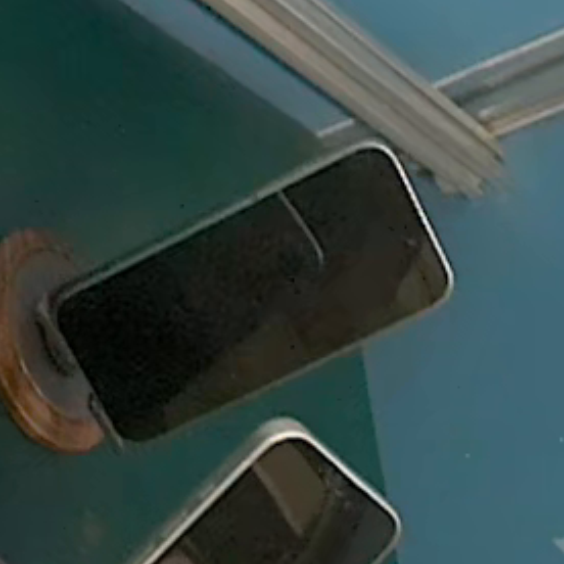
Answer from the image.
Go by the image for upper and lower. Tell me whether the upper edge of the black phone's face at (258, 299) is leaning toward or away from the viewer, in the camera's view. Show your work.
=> Normal (right, down, forward): (0.08, 0.47, -0.88)
Result: Toward.
